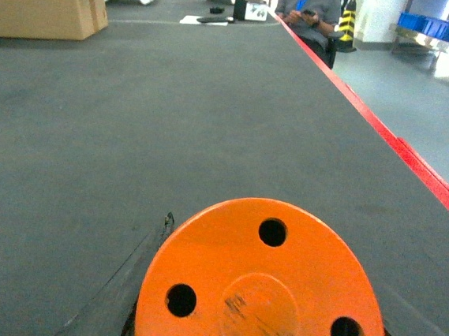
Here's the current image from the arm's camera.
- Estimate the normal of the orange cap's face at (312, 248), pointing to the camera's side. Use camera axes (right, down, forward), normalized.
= x=0.03, y=-0.07, z=-1.00
